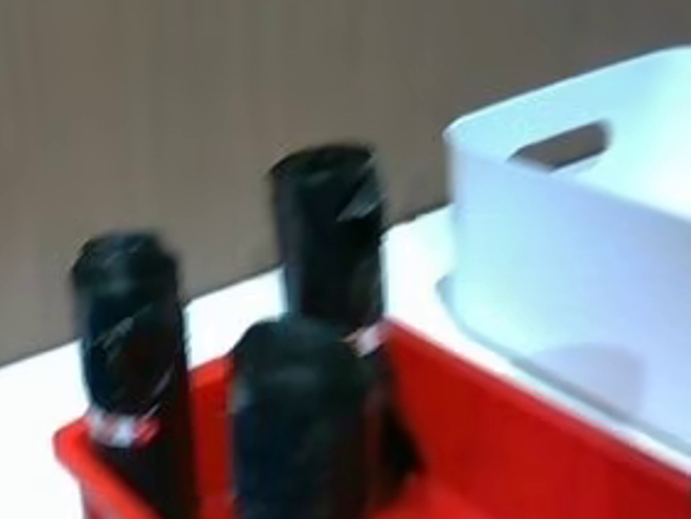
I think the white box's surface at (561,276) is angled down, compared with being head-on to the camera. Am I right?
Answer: Yes.
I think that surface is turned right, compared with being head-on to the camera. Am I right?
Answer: No.
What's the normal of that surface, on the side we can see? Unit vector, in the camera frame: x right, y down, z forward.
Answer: (-0.74, 0.37, -0.56)
